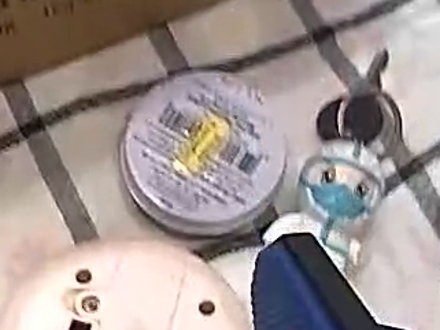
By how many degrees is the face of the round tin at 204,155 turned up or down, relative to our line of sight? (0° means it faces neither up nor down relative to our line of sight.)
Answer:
Up by 22 degrees
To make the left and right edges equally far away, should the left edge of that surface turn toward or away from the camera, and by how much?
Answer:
Turn it away from the camera by 6 degrees
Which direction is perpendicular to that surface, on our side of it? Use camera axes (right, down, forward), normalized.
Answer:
x=0.12, y=-0.37, z=-0.92
